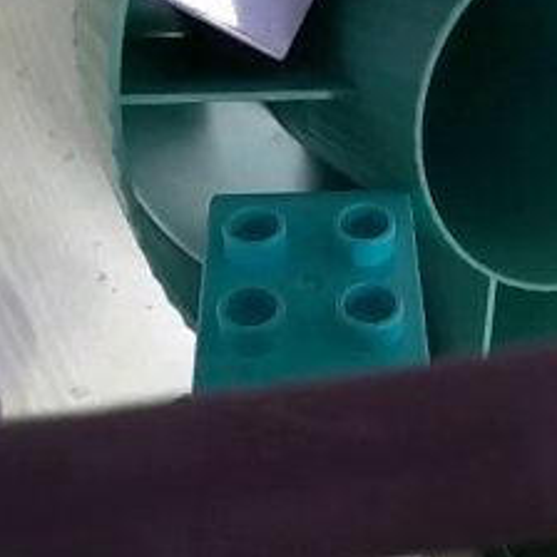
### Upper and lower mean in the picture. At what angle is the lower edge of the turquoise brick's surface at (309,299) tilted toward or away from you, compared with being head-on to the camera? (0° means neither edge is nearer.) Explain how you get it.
Normal (right, down, forward): x=-0.01, y=-0.65, z=-0.76
Result: 40° toward

